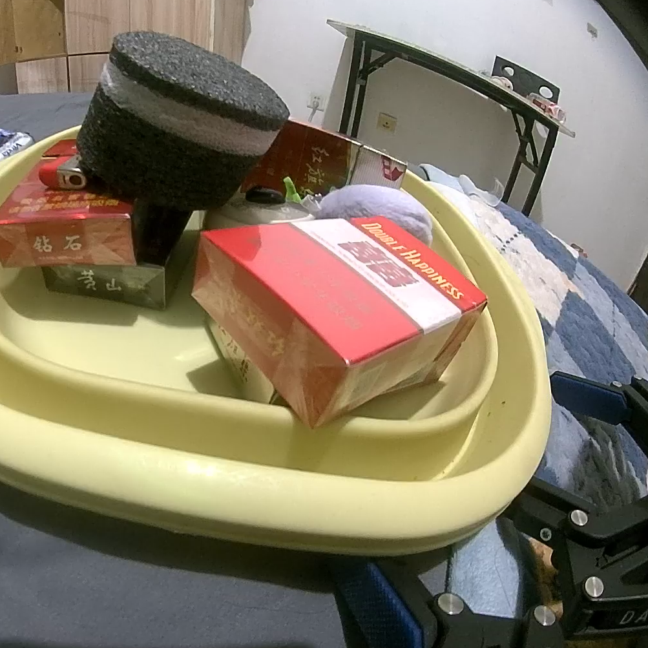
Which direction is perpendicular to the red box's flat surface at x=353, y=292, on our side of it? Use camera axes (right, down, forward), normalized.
x=0.36, y=-0.73, z=-0.58
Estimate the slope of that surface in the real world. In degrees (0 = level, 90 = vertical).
4°
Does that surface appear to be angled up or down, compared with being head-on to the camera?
up
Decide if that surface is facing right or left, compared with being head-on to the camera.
right
